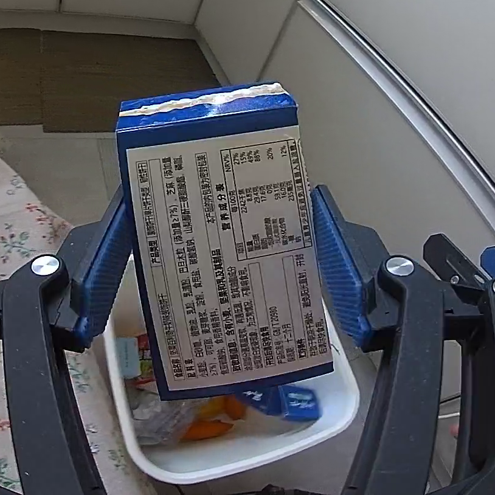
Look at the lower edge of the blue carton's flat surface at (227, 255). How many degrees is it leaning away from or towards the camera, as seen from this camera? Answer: 10° away
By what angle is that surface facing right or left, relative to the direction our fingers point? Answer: 7° right
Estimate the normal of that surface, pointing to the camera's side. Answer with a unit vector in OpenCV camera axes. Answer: (0.17, 0.15, -0.97)
